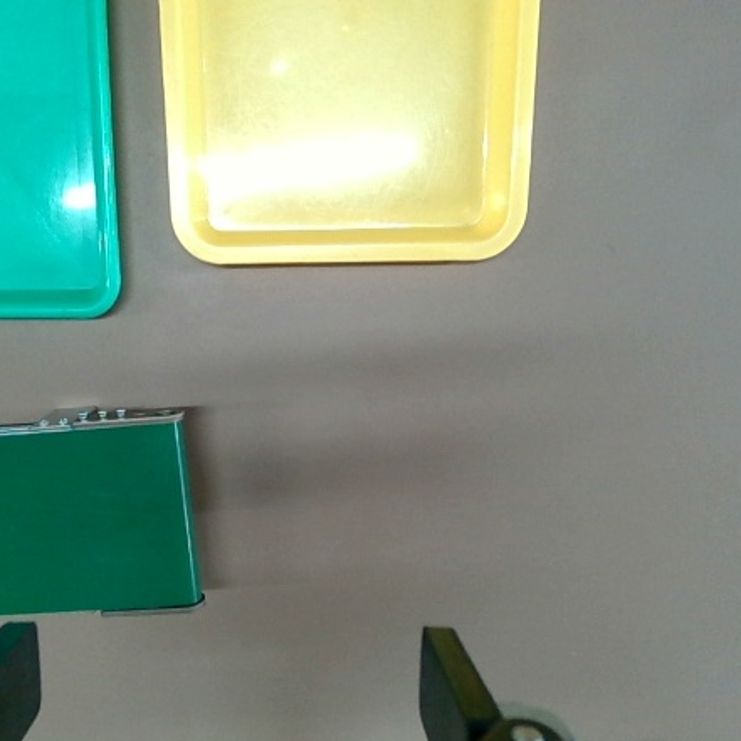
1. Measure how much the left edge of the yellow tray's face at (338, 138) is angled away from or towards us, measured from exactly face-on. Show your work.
Normal (right, down, forward): x=0.11, y=0.18, z=-0.98
Result: 3° towards
